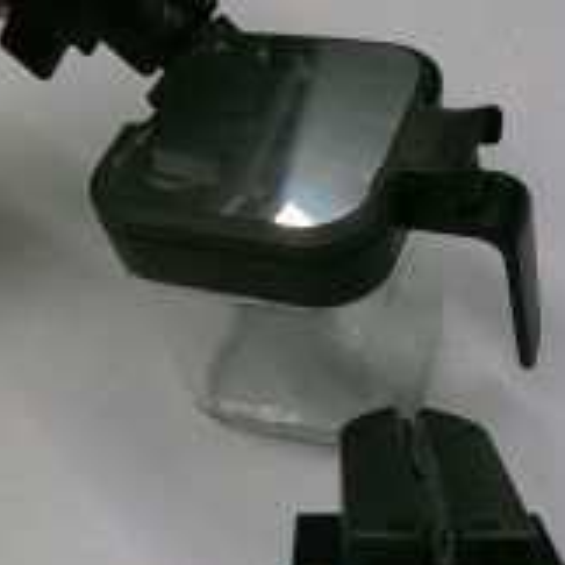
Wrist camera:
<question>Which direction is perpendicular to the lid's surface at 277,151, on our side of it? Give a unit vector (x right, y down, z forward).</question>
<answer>[-0.23, -0.62, -0.75]</answer>
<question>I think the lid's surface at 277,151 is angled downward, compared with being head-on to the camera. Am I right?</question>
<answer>No</answer>
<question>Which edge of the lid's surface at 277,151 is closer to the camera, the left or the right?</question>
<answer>Right</answer>
